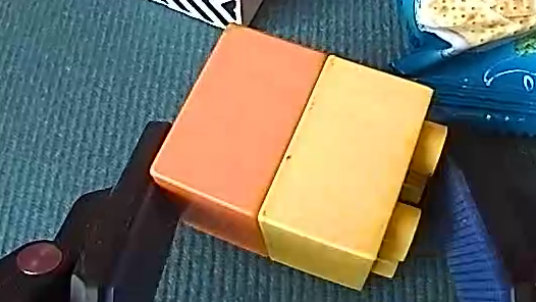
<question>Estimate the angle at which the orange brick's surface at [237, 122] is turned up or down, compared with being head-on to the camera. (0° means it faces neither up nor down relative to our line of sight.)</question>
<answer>up by 24°</answer>
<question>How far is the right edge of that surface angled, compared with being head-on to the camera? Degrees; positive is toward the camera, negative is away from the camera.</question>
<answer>6</answer>
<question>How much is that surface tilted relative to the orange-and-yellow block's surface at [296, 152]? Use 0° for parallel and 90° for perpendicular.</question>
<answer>1°</answer>
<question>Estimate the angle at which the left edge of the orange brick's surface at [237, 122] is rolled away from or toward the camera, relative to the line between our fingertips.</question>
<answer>away by 1°</answer>
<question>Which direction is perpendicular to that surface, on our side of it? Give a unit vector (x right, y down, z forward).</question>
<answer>(-0.05, -0.36, -0.93)</answer>
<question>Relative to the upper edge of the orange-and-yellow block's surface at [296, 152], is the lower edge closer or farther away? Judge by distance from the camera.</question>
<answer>closer</answer>
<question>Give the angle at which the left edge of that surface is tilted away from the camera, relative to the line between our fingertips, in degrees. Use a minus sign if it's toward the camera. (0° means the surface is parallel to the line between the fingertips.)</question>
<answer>1</answer>
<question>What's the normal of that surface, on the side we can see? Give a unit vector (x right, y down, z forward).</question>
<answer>(-0.06, -0.35, -0.93)</answer>
